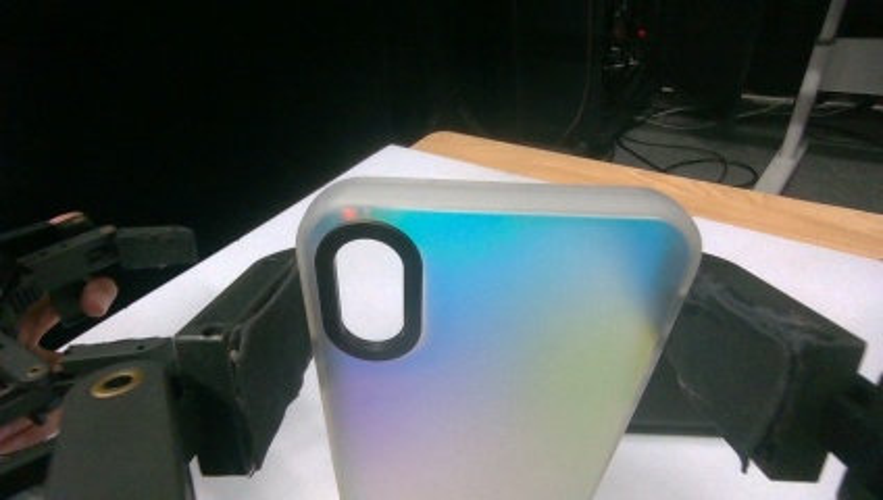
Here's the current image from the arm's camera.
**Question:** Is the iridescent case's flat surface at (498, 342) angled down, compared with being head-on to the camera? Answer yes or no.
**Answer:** Yes.

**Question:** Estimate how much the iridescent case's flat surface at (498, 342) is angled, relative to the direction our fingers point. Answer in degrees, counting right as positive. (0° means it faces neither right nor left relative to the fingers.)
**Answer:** 0

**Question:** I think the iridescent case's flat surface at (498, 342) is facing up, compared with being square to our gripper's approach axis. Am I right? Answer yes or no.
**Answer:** No.

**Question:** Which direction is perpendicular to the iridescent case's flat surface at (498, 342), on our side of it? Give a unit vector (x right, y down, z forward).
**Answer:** x=0.01, y=0.50, z=-0.87

